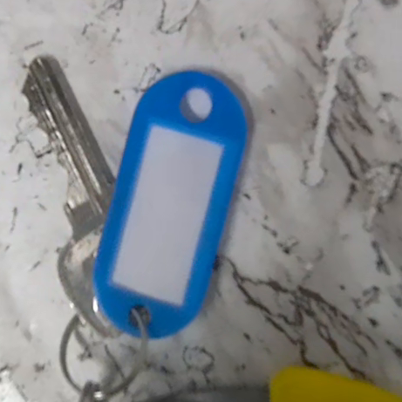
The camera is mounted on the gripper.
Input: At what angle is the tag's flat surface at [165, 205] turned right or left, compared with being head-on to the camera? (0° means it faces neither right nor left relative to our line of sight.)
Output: left by 4°
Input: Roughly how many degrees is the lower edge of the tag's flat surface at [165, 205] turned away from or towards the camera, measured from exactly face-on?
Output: away from the camera by 3°
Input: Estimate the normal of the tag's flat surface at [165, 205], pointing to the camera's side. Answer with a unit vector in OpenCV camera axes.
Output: [-0.01, 0.05, -1.00]
